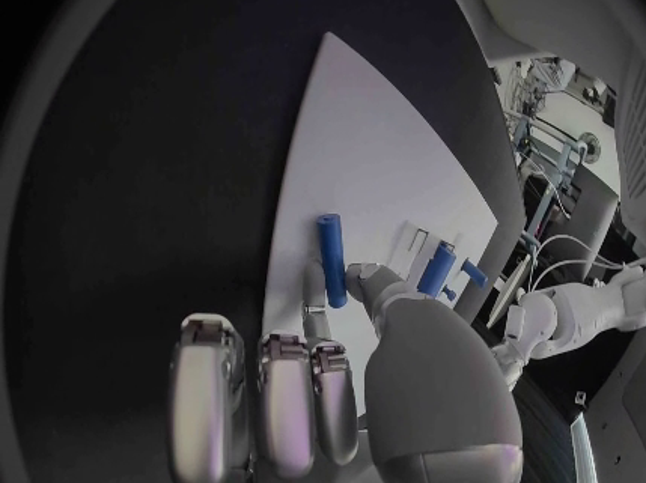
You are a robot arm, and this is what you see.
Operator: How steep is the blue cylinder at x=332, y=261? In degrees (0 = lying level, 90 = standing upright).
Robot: 11°
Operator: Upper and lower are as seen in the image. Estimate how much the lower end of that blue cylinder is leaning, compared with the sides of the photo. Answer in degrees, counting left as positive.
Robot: -6
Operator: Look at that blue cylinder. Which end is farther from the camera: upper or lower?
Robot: lower
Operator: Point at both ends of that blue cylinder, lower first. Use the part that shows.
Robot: x=338, y=307 and x=327, y=214
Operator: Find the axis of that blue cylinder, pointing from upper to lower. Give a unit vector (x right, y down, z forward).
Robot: x=0.15, y=0.92, z=0.35
